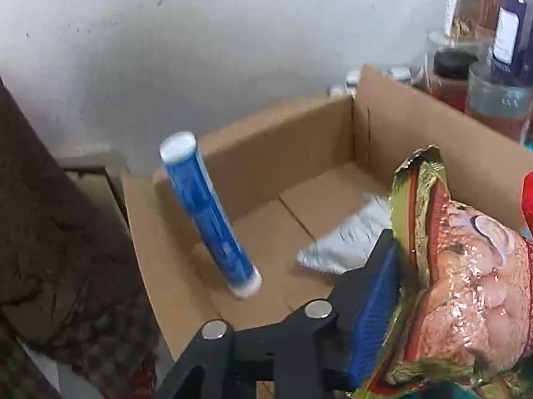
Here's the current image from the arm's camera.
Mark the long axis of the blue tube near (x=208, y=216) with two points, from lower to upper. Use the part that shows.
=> (x=255, y=293) and (x=171, y=135)
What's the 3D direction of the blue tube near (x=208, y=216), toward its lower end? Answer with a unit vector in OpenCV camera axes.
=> x=0.30, y=0.74, z=0.60
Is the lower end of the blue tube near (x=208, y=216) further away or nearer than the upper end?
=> Further away.
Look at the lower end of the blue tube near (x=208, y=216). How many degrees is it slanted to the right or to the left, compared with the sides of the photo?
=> Right by 28°.
